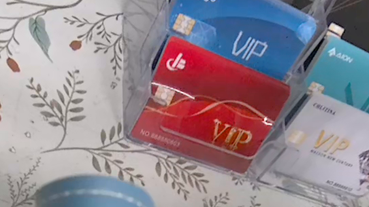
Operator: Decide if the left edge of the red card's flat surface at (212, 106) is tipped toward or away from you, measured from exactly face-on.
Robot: Toward me.
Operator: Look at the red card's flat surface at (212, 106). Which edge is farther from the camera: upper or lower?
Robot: The lower edge.
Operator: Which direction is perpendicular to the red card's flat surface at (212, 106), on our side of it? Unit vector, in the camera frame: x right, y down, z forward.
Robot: x=0.33, y=0.34, z=-0.88
